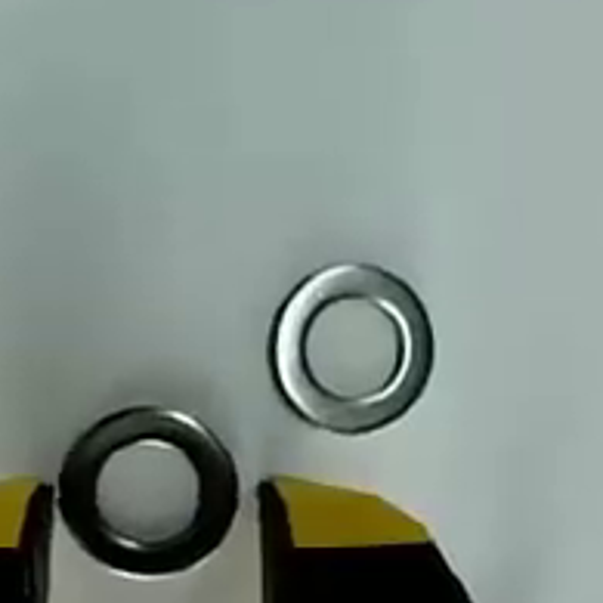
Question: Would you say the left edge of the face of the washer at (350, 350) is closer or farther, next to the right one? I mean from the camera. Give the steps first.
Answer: Normal (right, down, forward): [0.22, -0.15, -0.97]
Result: Closer

